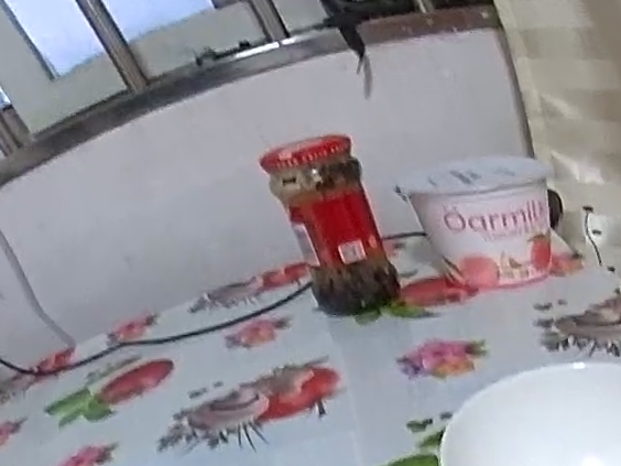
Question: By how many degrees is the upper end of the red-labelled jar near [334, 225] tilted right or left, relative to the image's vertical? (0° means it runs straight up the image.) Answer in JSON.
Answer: {"direction": "left", "degrees": 18}

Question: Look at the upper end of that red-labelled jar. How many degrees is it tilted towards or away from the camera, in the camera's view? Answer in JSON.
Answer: {"direction": "towards", "degrees": 15}

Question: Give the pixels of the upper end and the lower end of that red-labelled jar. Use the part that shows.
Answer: [305, 139] and [360, 313]

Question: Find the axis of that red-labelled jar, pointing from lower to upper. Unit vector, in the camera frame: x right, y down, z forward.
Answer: (-0.26, -0.93, -0.25)

